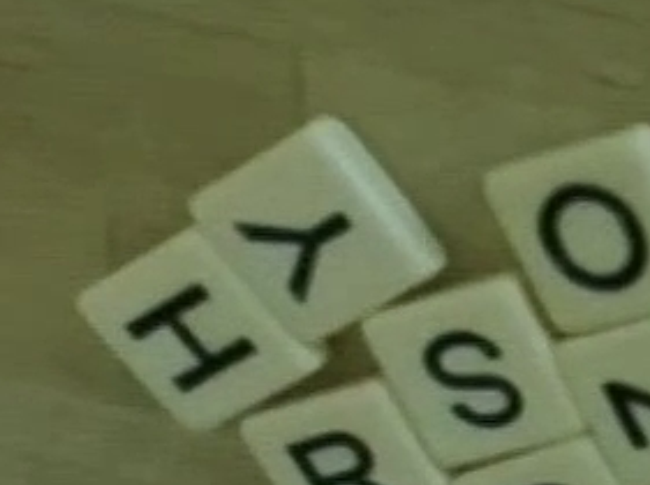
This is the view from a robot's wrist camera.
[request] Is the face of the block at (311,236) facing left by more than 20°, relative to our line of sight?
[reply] yes
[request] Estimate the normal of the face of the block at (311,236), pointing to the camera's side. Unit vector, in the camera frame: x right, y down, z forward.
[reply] x=-0.50, y=0.36, z=-0.79
